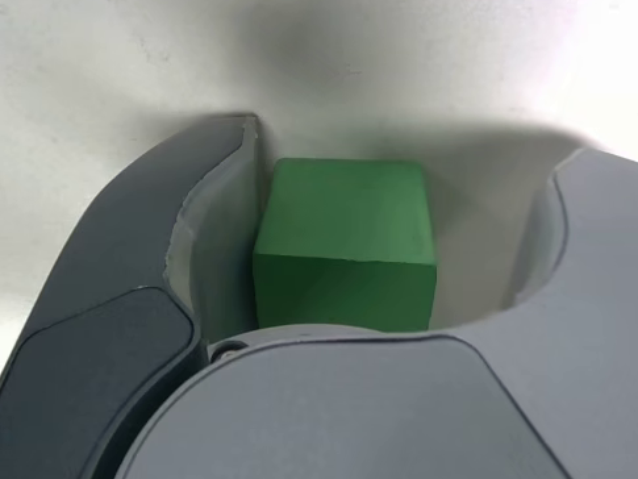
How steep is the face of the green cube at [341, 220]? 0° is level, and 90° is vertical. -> 87°
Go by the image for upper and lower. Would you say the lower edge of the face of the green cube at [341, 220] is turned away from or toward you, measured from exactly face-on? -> toward
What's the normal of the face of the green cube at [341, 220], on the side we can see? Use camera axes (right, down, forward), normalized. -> [0.01, -0.72, -0.70]
